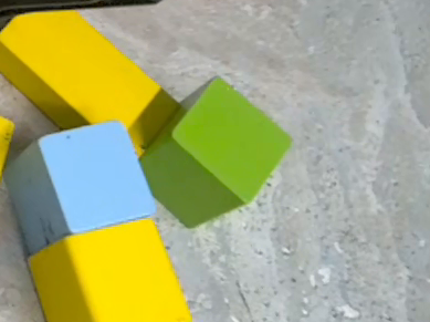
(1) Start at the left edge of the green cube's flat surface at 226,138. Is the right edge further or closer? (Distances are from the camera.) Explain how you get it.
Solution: Normal (right, down, forward): [0.53, -0.33, -0.78]
Result: Further
